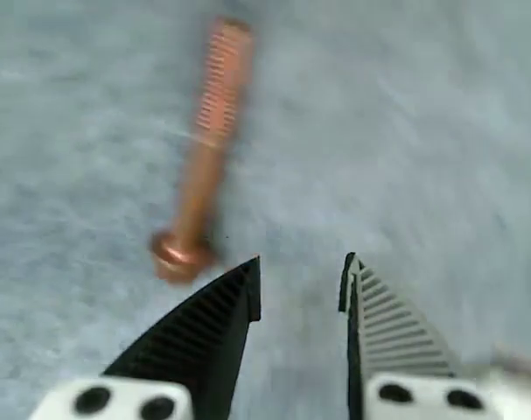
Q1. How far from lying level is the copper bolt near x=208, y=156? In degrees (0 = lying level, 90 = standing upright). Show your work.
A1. Ends: upper x=241, y=20; lower x=176, y=283
Axis, lower to upper (right, down, forward): x=0.29, y=-0.83, z=-0.47
Up: x=0.06, y=0.50, z=-0.86
Result: 0 deg

